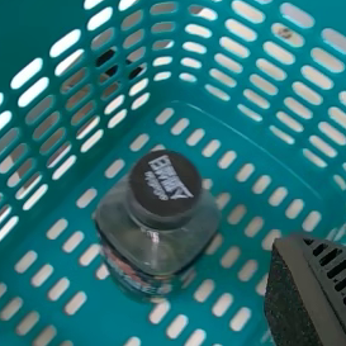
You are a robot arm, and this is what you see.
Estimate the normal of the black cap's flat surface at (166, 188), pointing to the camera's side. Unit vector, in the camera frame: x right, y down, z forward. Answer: (0.12, -0.45, -0.89)
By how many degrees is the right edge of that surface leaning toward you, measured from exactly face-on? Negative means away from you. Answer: -7
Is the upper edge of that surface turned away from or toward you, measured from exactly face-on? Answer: Away.
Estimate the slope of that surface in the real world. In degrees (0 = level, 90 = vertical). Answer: 2 degrees.
